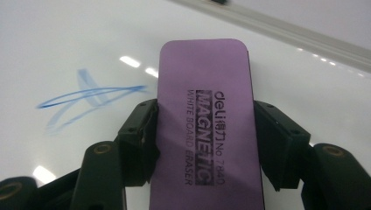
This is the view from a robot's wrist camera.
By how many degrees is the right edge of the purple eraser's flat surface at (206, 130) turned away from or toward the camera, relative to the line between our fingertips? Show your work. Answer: Normal (right, down, forward): x=-0.07, y=-0.24, z=-0.97
Line between the fingertips: x=1.00, y=0.01, z=0.01
Result: toward the camera by 4 degrees
